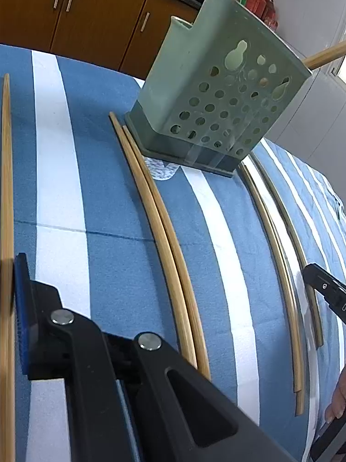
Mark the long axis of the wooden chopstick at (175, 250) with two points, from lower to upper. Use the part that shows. (205, 380) and (123, 124)
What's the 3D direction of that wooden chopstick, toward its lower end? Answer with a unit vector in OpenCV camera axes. x=0.34, y=0.85, z=-0.41
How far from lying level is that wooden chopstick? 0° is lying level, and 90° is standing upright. 1°.
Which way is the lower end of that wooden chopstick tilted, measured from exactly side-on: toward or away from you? Toward.
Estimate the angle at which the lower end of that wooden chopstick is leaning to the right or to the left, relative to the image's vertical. Right by 18°.
